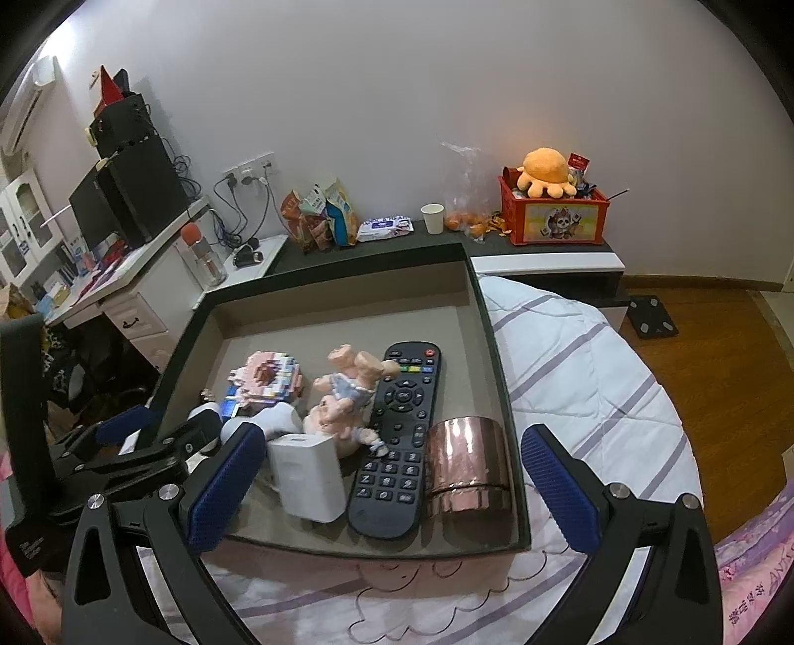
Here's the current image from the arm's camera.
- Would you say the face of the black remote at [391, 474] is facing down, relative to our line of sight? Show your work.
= Normal (right, down, forward): [-0.19, -0.71, -0.68]
Result: no
